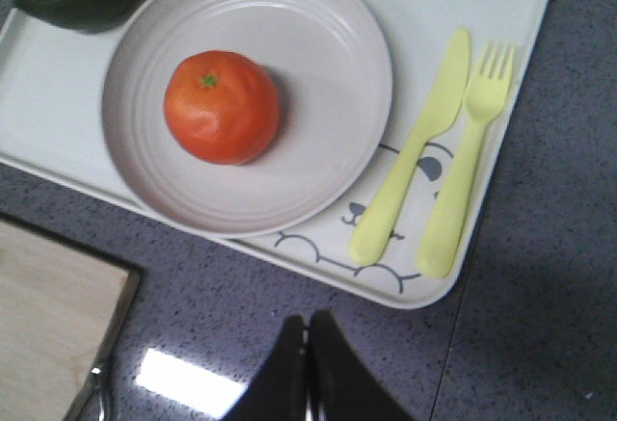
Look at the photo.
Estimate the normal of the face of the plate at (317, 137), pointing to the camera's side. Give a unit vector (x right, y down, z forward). x=-0.13, y=-0.22, z=-0.97
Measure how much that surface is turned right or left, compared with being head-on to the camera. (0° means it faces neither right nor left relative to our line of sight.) 7 deg left
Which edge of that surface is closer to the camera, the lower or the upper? Lower
